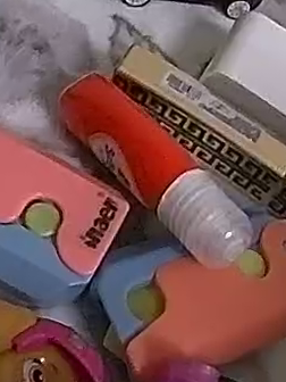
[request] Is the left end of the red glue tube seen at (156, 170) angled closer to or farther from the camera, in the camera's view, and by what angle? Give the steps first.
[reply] Ends: left (66, 88); right (241, 257)
Axis, right to left (right, down, forward): x=-0.63, y=-0.62, z=0.47
Result: Farther from the camera by 30°.
